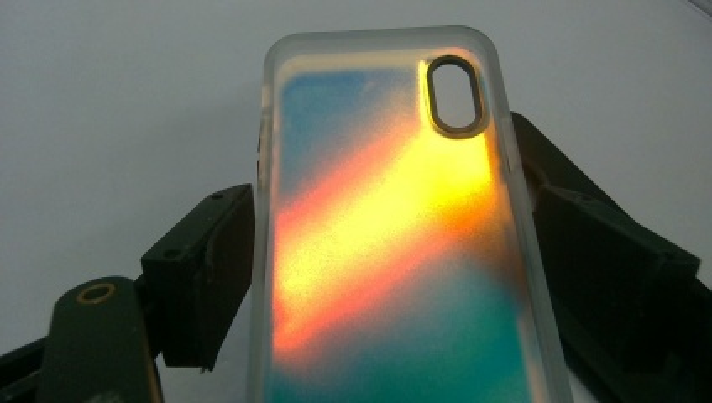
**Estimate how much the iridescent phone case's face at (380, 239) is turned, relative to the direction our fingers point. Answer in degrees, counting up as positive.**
34

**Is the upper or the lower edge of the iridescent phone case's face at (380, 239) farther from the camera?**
Upper.

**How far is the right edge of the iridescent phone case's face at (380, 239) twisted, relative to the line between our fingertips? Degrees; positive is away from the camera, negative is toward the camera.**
-2

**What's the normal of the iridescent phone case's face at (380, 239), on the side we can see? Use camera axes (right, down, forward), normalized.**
x=-0.04, y=-0.27, z=-0.96

